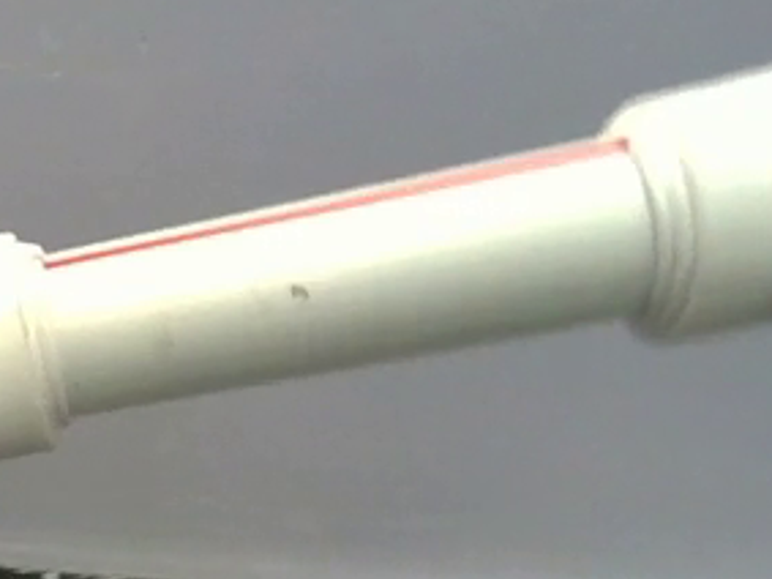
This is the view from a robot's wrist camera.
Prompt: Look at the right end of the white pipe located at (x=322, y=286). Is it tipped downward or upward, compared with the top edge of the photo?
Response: up

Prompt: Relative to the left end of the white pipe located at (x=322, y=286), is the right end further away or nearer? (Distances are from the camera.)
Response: further away

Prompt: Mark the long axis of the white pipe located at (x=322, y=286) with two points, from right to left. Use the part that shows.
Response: (x=651, y=215) and (x=44, y=346)

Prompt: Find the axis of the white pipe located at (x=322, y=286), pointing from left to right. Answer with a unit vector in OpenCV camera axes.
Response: [0.96, -0.18, 0.20]

